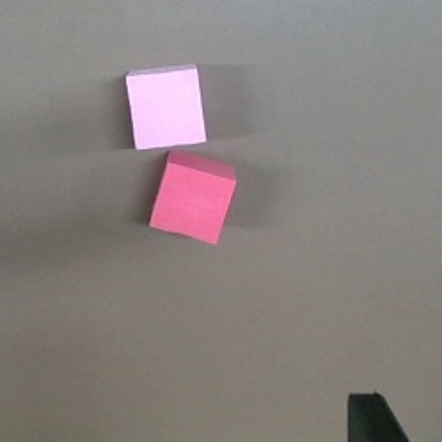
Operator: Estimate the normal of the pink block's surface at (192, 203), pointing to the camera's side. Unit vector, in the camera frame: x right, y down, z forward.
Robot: x=0.00, y=0.29, z=-0.96
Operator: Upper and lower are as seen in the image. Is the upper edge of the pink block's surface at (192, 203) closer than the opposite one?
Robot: Yes
